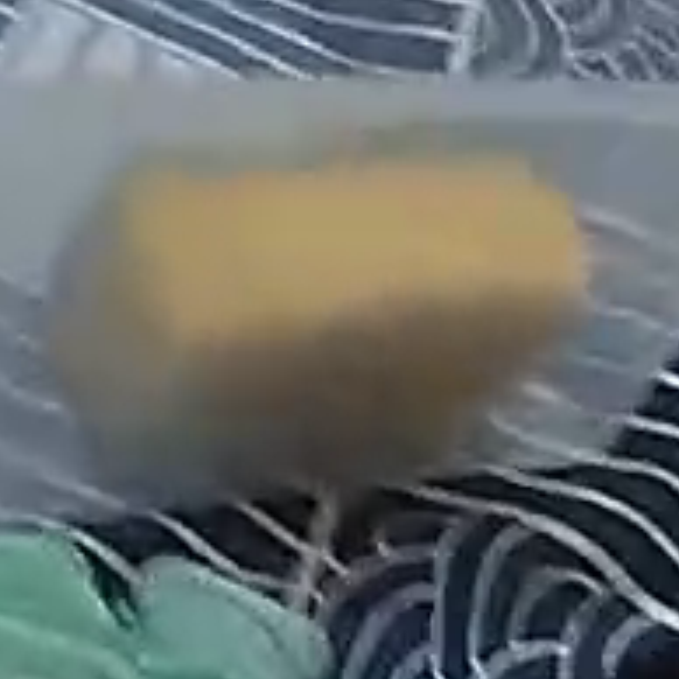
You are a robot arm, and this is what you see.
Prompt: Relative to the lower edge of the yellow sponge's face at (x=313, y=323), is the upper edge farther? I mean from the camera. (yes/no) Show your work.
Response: Normal (right, down, forward): (0.42, 0.75, -0.51)
Result: no

